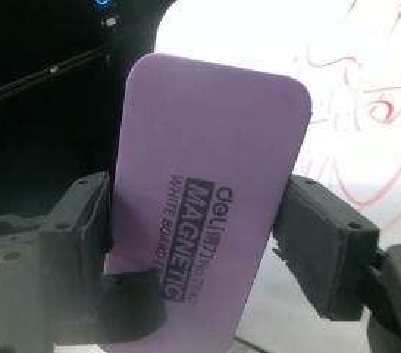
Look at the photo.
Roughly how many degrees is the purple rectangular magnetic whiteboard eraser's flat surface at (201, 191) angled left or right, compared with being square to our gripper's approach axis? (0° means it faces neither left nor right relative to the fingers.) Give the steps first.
Normal (right, down, forward): [0.01, 0.23, -0.97]
Fingers: [-0.11, -0.31, 0.94]
Result: 6° left

